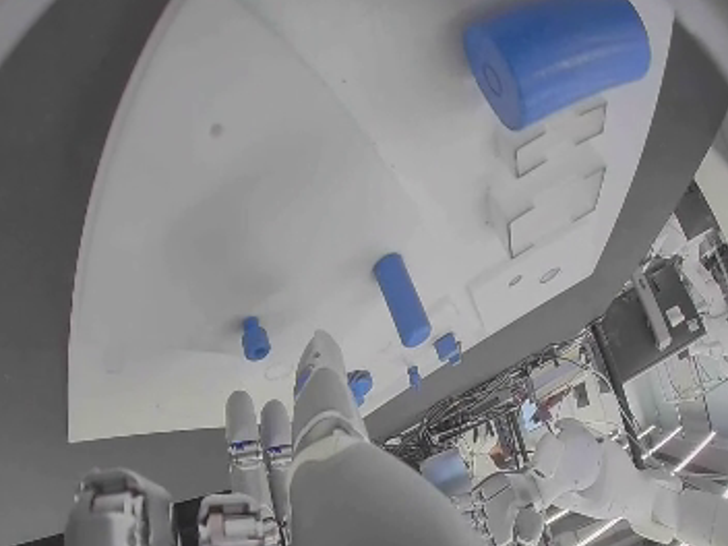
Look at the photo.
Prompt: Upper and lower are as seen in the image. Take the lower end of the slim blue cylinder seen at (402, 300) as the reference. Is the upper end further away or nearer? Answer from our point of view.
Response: further away

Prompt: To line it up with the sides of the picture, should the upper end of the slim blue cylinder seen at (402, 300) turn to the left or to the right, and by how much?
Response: turn it right by 22°

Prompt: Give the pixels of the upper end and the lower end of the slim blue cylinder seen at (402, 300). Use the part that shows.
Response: (383, 256) and (420, 344)

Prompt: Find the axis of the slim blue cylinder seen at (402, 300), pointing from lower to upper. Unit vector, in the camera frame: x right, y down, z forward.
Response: [-0.36, -0.74, 0.56]

